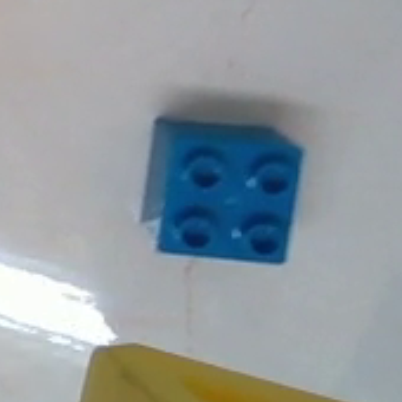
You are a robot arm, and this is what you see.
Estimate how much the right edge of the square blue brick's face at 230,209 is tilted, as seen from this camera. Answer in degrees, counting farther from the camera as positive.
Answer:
15
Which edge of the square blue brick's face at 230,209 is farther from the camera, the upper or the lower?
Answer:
lower
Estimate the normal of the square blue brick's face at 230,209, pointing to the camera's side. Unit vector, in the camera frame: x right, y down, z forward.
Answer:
[0.23, 0.30, -0.93]
